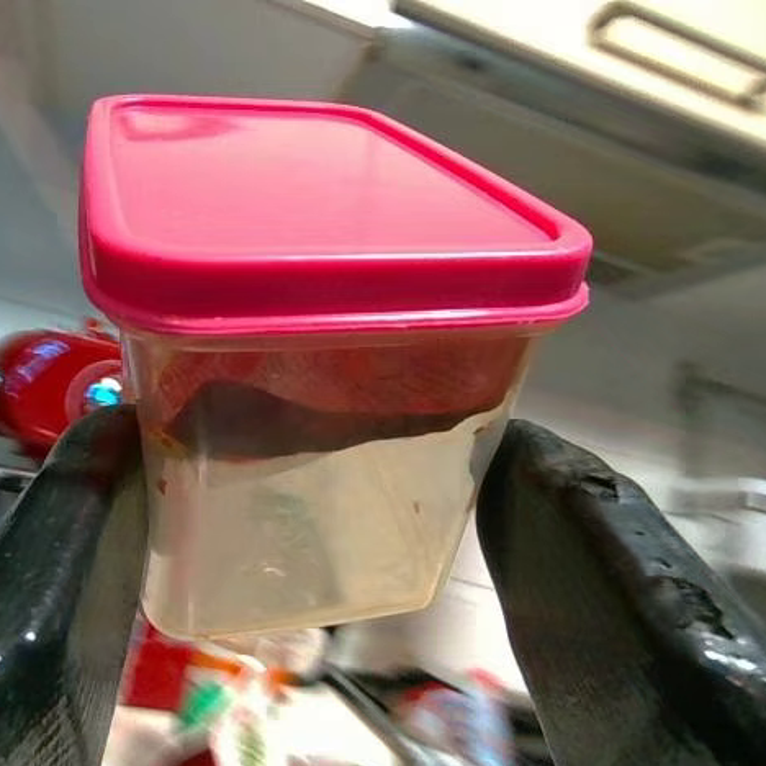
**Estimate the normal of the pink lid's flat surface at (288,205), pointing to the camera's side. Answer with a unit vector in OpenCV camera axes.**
x=0.15, y=-0.86, z=-0.49

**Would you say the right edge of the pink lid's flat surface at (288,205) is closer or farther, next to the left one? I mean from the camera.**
Farther

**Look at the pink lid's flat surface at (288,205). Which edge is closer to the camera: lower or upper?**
The lower edge

